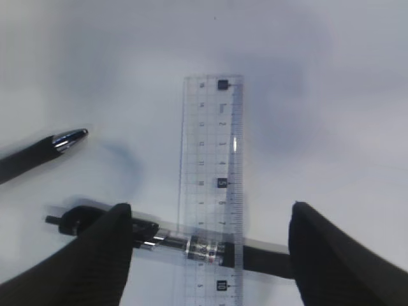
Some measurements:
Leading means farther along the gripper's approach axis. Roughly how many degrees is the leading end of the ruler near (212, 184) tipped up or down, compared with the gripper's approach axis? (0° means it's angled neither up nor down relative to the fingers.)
73° up

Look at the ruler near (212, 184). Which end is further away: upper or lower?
lower

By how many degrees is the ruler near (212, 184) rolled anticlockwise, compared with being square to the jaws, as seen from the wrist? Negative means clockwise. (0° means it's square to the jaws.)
3

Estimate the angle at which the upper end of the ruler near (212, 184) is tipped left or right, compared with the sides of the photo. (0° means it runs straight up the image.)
2° left

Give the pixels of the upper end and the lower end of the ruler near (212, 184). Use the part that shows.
(208, 75) and (217, 305)

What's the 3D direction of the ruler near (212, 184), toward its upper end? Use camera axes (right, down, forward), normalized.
x=-0.04, y=-0.99, z=-0.10

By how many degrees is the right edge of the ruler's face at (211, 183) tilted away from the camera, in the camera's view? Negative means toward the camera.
-2

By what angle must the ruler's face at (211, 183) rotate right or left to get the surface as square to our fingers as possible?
turn it 3° right

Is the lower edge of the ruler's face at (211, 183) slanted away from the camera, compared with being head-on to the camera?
yes

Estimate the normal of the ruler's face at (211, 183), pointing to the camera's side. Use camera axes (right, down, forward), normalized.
x=-0.05, y=0.11, z=-0.99

